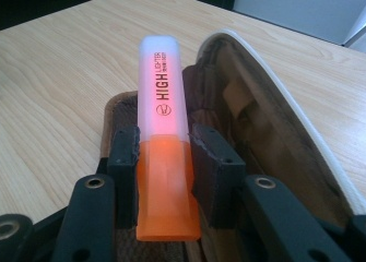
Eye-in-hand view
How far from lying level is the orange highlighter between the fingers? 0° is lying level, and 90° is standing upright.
12 deg
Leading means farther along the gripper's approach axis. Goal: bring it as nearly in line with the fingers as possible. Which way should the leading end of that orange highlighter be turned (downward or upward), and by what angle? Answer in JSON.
{"turn": "down", "degrees": 41}
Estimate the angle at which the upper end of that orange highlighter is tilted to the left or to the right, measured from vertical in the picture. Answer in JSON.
{"direction": "left", "degrees": 3}
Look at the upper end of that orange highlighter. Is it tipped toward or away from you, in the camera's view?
Away
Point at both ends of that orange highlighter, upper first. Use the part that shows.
[157, 35] and [168, 240]
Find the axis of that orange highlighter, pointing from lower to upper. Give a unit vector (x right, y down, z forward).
(-0.09, -0.86, 0.50)
